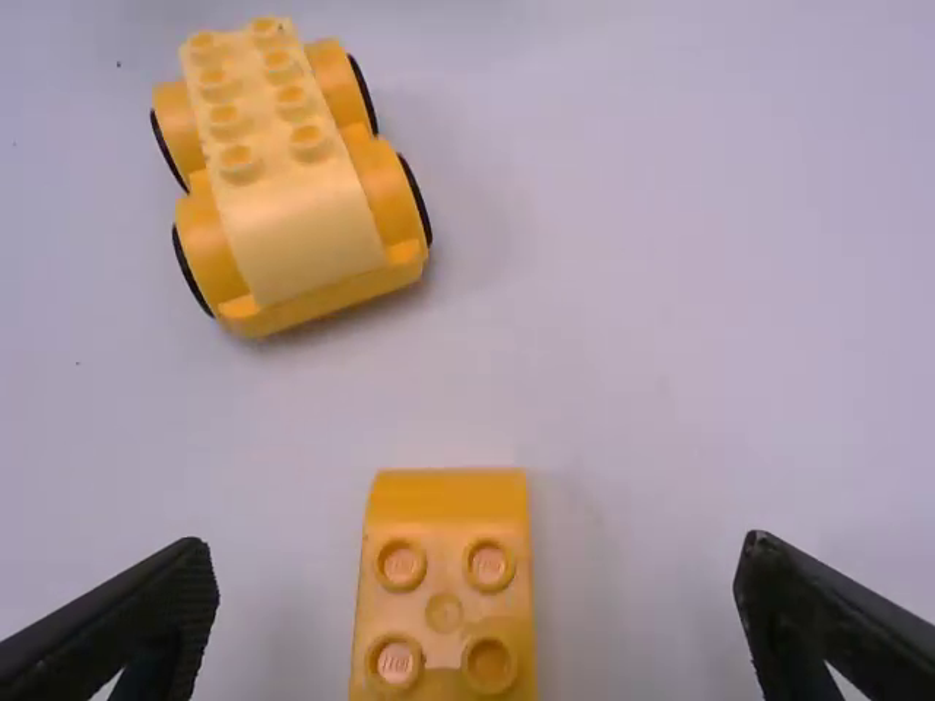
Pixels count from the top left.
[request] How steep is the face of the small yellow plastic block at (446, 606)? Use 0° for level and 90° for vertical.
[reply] 1°
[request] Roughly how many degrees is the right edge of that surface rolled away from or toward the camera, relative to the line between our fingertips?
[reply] toward by 2°
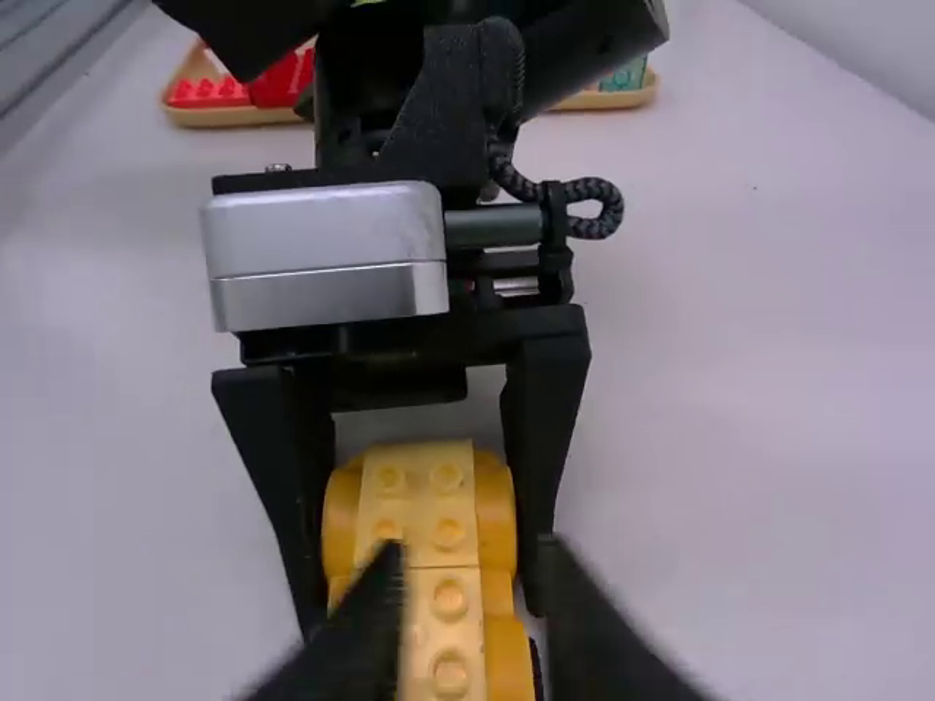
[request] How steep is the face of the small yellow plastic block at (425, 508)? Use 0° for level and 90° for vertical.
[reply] 2°
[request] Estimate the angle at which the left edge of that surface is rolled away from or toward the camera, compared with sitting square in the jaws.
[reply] 0°
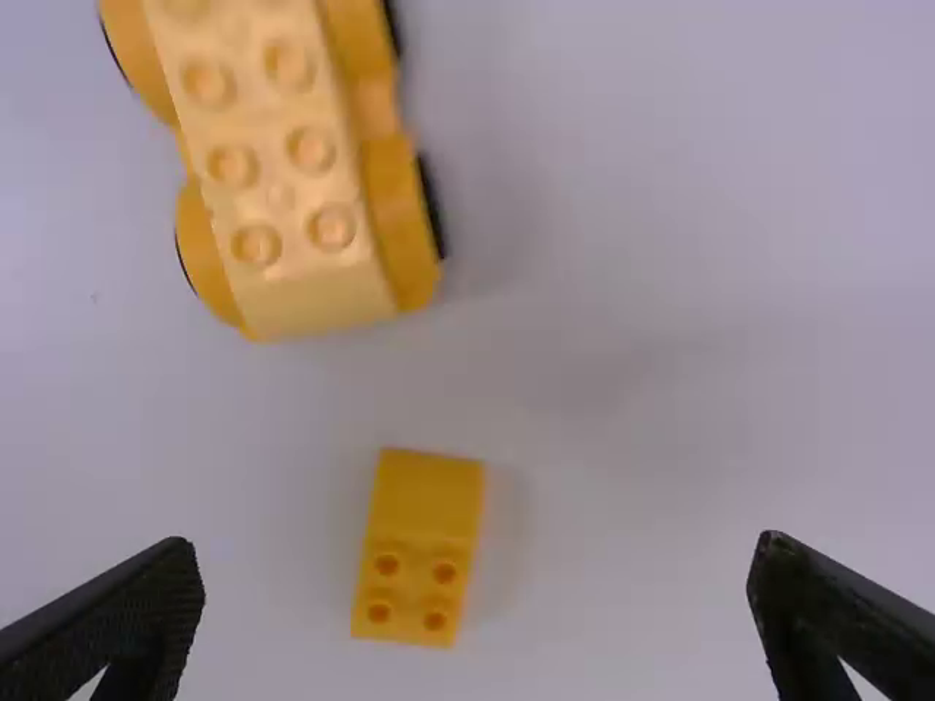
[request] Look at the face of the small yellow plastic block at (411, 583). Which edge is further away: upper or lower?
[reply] lower
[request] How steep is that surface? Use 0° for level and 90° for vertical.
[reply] 4°
